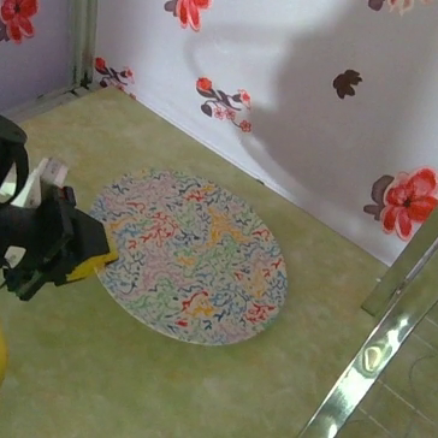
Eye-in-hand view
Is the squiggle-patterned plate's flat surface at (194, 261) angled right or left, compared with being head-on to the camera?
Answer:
right
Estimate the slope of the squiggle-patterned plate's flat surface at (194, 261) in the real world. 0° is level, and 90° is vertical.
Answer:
10°
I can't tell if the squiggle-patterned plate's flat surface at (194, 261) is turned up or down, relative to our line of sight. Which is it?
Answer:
up
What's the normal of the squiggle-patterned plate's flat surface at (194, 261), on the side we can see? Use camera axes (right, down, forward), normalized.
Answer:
x=0.37, y=-0.63, z=-0.68
